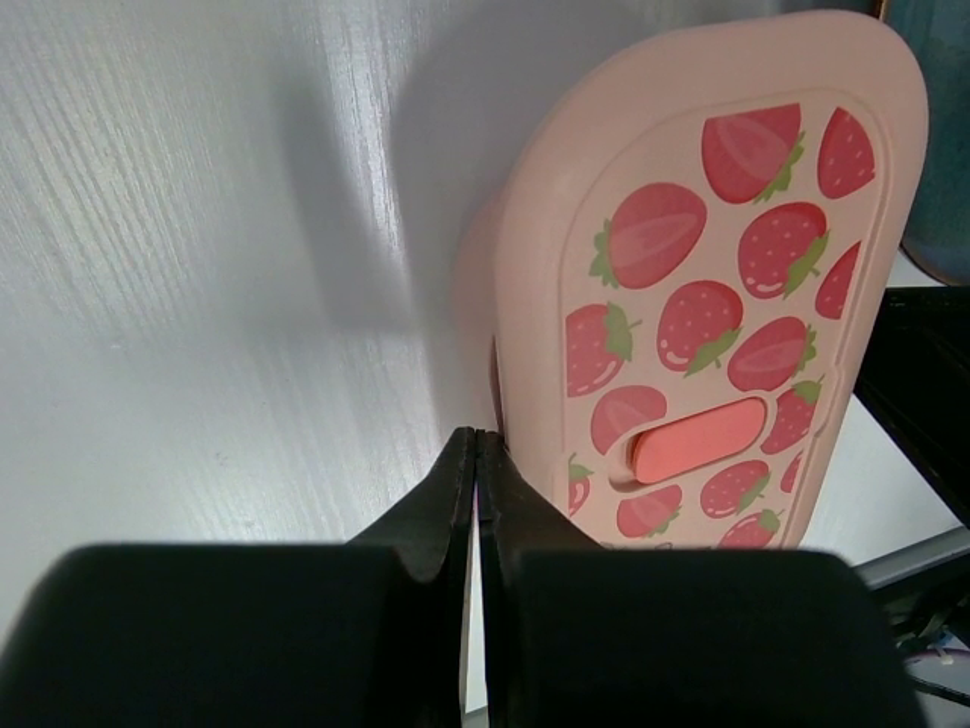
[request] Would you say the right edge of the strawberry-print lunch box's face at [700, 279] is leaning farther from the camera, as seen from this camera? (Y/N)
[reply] Y
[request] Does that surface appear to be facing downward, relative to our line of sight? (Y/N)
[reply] Y
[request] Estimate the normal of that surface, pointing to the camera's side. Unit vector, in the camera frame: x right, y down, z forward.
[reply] x=0.32, y=0.48, z=-0.82
